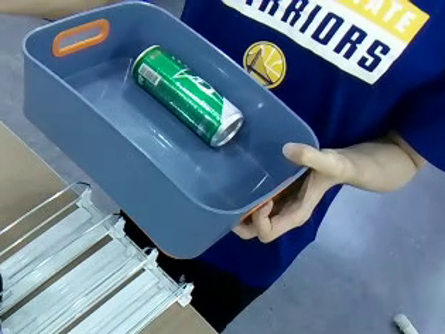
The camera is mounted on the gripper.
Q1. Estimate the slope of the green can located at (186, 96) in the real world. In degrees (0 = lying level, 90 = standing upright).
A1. 2 degrees

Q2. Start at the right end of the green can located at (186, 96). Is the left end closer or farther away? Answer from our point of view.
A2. Farther away

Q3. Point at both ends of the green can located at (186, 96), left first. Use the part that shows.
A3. (138, 56) and (233, 137)

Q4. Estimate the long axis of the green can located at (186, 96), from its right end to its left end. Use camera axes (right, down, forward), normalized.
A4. (-0.70, -0.67, 0.26)

